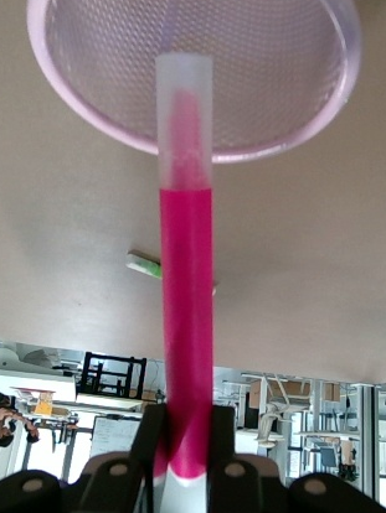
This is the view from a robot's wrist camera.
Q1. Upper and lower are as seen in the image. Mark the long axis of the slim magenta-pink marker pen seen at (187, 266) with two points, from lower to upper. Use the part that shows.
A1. (192, 481) and (182, 53)

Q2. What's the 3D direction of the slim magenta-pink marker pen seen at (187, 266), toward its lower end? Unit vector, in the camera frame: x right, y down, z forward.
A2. (0.02, 0.97, 0.23)

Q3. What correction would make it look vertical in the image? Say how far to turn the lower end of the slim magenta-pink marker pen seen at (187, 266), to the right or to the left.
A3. turn it 1° to the left

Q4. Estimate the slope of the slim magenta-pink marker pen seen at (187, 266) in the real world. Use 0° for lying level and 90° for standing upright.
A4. 55°

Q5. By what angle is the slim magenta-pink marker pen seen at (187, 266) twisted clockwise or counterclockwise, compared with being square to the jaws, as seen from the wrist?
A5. 0°

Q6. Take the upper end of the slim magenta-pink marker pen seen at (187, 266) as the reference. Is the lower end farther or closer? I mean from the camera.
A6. farther

